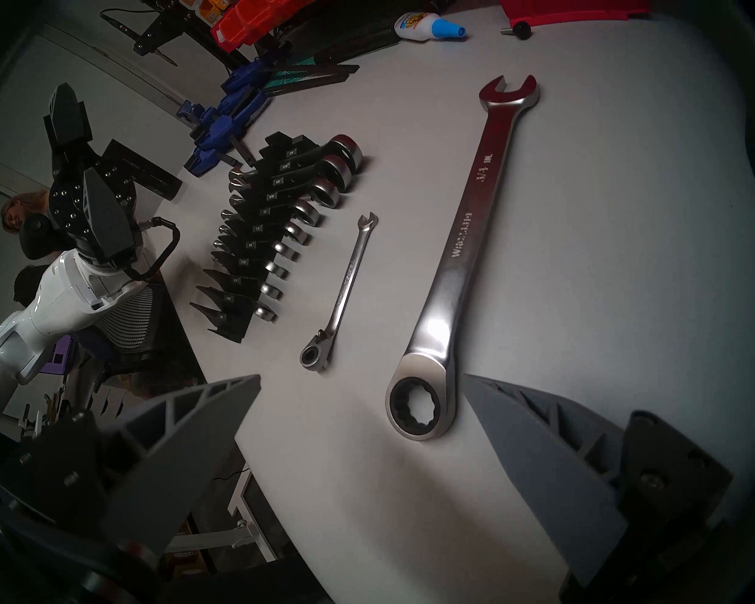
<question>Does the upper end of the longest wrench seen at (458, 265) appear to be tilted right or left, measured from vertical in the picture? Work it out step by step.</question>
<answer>Ends: upper (508, 71); lower (402, 436)
Result: Right</answer>
